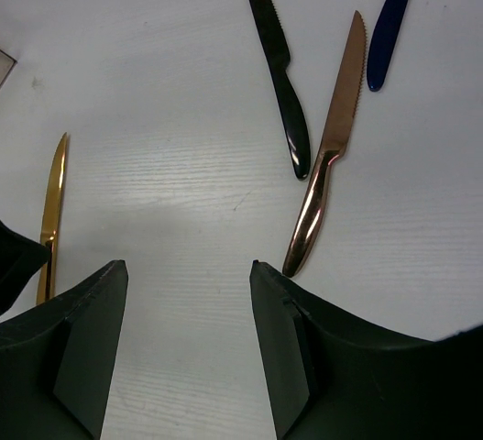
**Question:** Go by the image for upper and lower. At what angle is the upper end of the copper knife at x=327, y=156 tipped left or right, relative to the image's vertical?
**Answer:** Right by 16 degrees.

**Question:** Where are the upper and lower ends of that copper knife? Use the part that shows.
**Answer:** x=368, y=12 and x=291, y=277

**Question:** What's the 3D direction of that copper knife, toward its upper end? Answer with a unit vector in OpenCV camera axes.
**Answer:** x=0.28, y=-0.96, z=0.07

